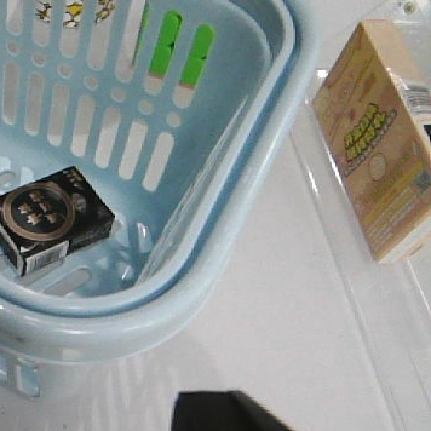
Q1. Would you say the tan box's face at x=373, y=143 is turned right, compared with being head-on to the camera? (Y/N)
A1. N

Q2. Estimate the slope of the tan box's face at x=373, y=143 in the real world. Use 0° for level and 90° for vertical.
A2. 90 deg

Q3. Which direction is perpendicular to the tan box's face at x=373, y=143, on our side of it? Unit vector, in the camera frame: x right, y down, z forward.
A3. (-0.93, 0.01, -0.38)

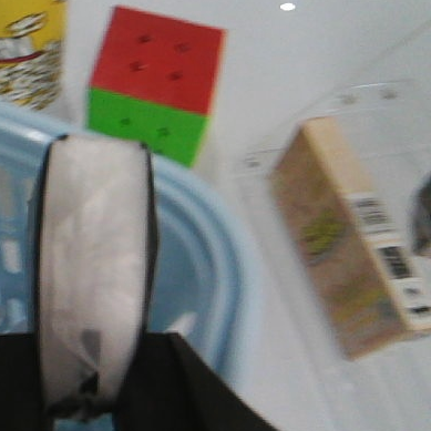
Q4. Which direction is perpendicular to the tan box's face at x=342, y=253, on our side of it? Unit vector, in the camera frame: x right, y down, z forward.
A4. (-0.91, 0.18, -0.38)

